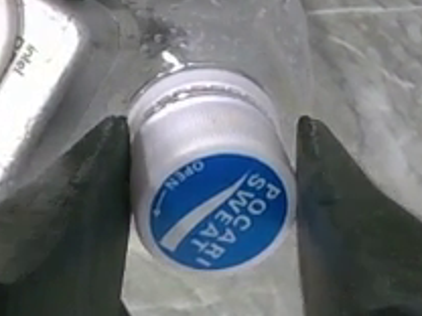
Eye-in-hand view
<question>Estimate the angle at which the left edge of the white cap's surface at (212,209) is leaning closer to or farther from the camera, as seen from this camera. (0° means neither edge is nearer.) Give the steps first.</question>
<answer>Normal (right, down, forward): x=0.10, y=0.52, z=-0.85
Result: Closer by 7°.</answer>
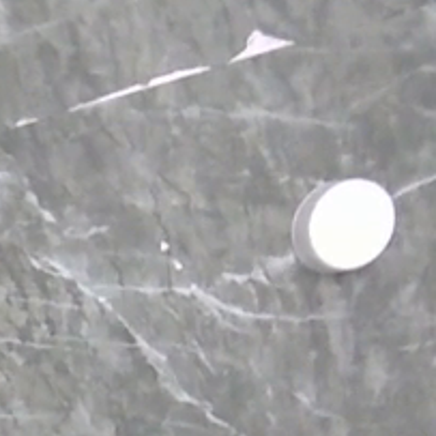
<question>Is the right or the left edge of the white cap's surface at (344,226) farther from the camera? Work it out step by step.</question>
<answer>Normal (right, down, forward): x=0.43, y=-0.11, z=-0.90
Result: Right.</answer>
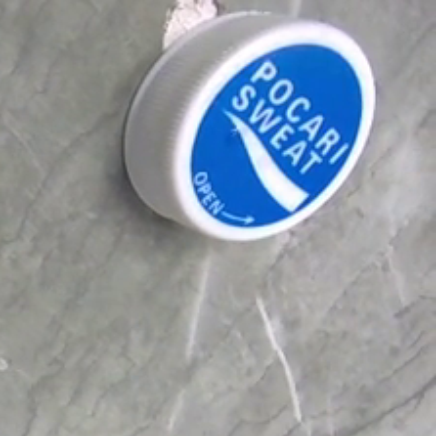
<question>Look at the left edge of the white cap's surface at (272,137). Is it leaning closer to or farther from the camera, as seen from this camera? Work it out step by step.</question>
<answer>Normal (right, down, forward): x=0.47, y=0.27, z=-0.84
Result: Closer.</answer>
